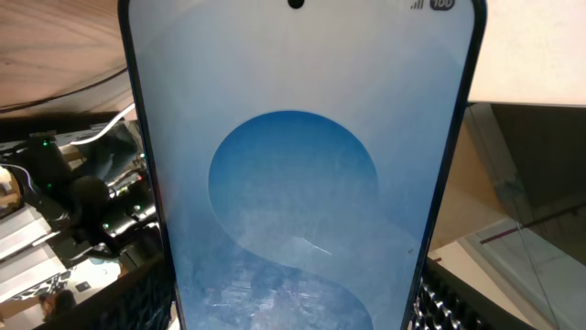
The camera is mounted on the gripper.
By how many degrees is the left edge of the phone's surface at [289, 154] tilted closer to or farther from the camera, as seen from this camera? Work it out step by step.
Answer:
Normal (right, down, forward): (-0.05, 0.37, -0.93)
Result: 4 deg farther
